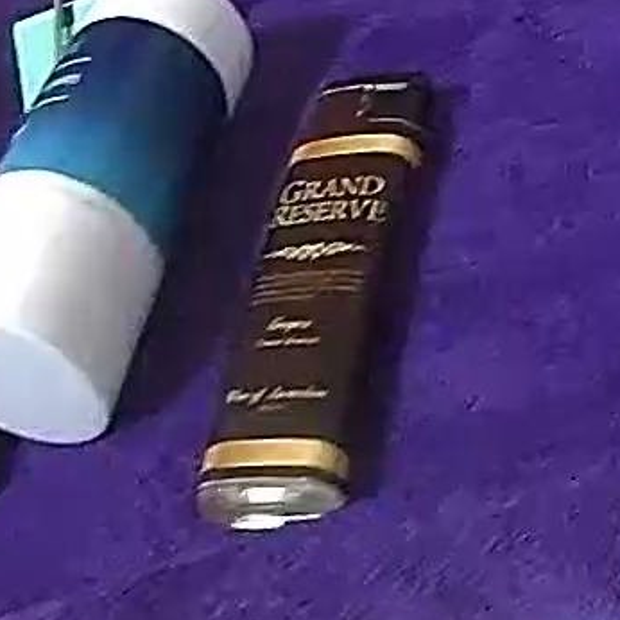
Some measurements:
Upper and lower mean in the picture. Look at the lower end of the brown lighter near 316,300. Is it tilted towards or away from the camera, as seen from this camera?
Towards

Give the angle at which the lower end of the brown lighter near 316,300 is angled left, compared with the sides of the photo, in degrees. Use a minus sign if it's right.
13

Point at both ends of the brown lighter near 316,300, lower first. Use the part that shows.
270,540 and 382,66

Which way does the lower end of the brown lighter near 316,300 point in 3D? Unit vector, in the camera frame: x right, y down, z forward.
x=-0.19, y=0.81, z=-0.56

